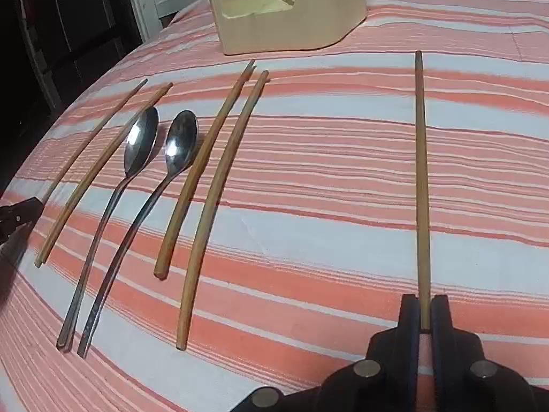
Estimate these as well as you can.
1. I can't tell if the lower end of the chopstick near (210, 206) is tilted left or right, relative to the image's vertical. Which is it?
left
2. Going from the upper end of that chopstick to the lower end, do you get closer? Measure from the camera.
yes
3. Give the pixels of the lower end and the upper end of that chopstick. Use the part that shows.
(180, 349) and (266, 70)
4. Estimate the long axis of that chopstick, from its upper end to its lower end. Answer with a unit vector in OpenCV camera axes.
[-0.13, 0.76, -0.64]
